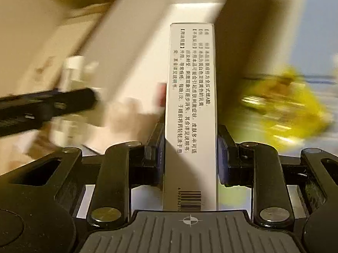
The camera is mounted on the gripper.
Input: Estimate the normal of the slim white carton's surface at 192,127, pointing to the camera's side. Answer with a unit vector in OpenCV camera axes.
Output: (-0.07, -0.25, -0.97)
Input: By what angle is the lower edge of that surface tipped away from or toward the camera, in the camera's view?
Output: 14 degrees toward
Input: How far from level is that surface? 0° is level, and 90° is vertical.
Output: 32 degrees
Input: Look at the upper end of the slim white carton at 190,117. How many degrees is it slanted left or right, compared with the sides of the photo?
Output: 2 degrees right
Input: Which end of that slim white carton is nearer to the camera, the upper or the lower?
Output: lower
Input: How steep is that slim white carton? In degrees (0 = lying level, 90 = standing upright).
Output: 11 degrees
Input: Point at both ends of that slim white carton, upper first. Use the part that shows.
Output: 194,22 and 187,212
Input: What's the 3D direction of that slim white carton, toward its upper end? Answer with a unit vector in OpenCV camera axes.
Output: (0.06, -0.97, 0.24)
